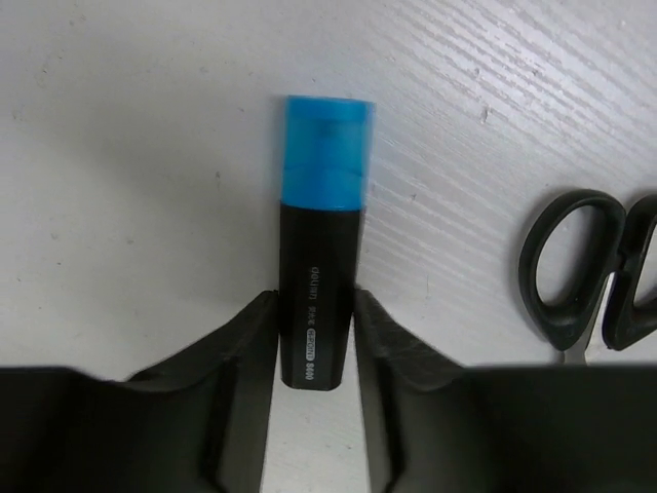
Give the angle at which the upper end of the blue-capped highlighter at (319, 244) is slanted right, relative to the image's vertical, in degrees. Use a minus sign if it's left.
3

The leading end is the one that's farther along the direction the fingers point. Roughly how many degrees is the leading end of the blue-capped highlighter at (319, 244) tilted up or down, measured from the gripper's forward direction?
Up by 60°

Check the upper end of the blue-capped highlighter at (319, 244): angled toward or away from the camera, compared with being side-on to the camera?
Toward the camera

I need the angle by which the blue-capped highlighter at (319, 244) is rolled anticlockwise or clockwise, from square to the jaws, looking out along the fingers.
Clockwise by 4°

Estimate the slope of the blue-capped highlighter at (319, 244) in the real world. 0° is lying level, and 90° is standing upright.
0°

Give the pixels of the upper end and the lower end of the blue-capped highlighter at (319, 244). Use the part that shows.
(326, 98) and (312, 389)

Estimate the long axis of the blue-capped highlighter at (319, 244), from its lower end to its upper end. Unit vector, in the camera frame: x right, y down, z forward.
(0.05, -0.94, -0.35)

